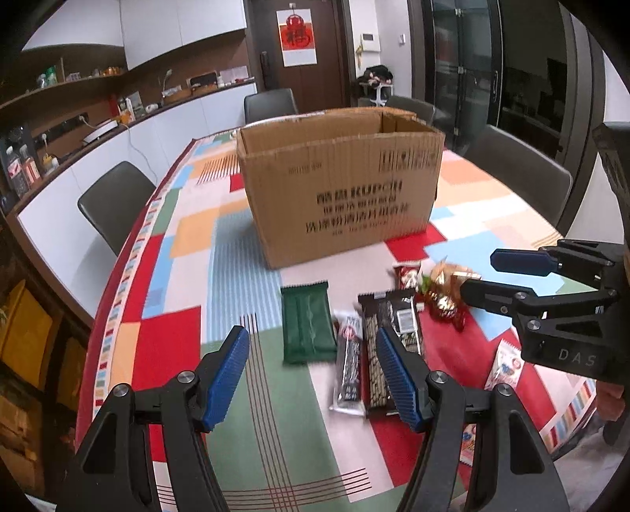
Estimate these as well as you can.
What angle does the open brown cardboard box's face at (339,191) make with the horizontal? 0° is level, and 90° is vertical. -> 89 degrees
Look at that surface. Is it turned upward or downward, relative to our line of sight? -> Down
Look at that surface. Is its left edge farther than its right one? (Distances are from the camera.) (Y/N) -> N
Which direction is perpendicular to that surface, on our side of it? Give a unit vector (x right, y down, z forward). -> x=0.26, y=0.67, z=-0.70
